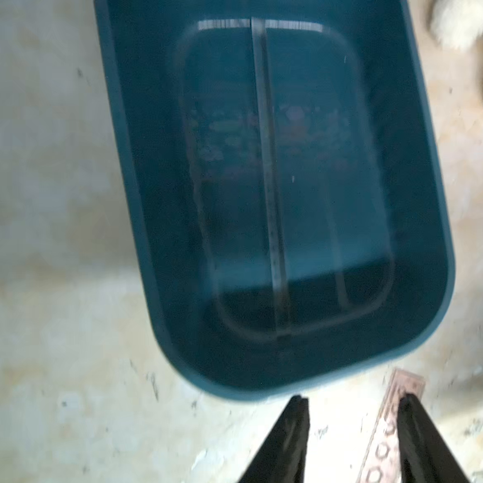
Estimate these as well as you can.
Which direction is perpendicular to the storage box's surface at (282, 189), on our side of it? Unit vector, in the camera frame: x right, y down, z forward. (-0.14, -0.08, -0.99)
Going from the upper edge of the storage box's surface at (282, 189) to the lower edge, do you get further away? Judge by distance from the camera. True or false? False.
